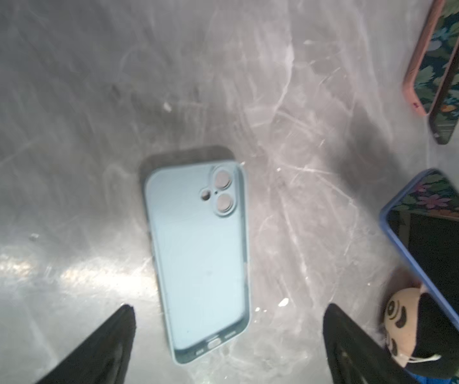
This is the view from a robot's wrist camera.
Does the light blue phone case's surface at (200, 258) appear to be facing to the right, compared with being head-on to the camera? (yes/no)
Yes
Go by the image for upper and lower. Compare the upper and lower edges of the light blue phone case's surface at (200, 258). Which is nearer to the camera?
The upper edge
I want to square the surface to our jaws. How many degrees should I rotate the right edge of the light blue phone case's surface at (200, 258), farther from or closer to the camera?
Turn it 29° closer to the camera
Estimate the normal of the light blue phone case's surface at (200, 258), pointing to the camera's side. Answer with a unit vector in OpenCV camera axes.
[0.49, 0.18, -0.86]
